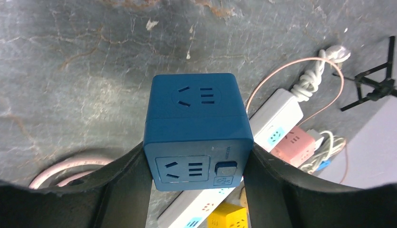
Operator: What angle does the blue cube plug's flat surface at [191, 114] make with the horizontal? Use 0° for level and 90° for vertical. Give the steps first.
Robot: Normal (right, down, forward): (0.01, -0.68, -0.73)
Up: (0.51, 0.54, -0.67)
Result: 82 deg
